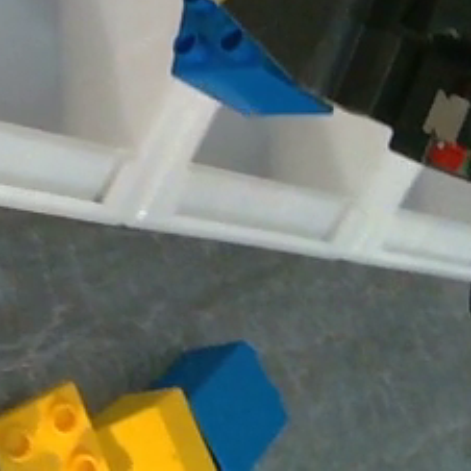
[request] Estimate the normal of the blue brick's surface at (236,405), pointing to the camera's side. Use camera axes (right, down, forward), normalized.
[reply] x=0.71, y=-0.23, z=-0.67
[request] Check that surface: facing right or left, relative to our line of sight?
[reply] right
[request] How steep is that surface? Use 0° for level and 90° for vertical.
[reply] 1°
